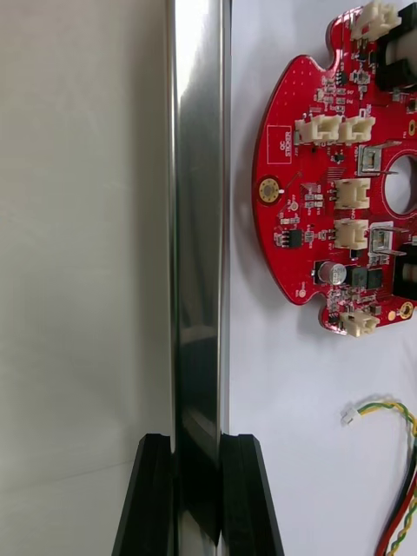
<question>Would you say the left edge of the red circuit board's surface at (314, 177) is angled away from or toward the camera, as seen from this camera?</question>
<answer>toward</answer>
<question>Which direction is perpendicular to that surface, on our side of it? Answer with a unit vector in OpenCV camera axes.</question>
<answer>(0.29, 0.19, -0.94)</answer>
